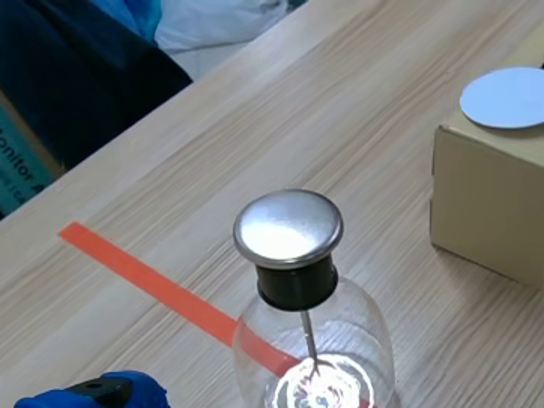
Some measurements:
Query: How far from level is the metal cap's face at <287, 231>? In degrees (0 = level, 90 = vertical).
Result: 2 degrees.
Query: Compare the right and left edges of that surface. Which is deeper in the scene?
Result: The left edge.
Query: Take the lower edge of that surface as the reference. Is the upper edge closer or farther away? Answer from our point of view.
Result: Farther away.
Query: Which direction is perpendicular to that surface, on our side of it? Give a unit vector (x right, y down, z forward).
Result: x=-0.16, y=-0.74, z=-0.65
